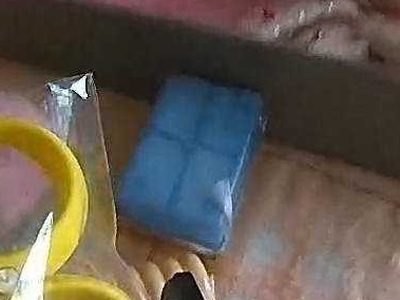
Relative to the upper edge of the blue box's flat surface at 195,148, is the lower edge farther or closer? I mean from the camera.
Closer
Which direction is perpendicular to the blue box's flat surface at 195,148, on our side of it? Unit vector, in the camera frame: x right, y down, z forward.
[0.03, -0.47, -0.88]
